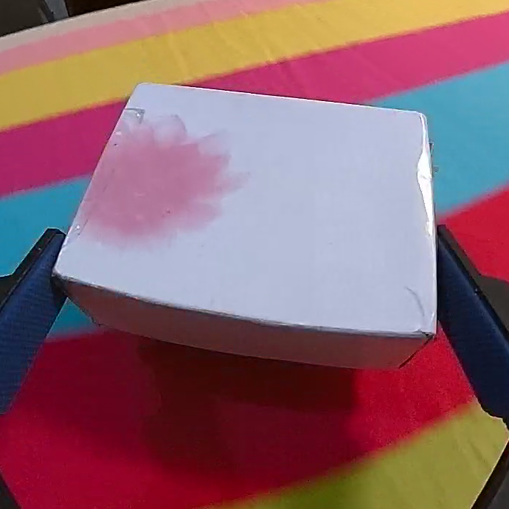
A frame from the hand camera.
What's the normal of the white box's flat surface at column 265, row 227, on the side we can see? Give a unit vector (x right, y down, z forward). x=-0.04, y=-0.41, z=-0.91
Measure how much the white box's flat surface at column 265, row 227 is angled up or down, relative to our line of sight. 28° up.
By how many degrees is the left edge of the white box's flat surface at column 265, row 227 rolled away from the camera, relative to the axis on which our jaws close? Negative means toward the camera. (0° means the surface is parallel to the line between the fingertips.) 4
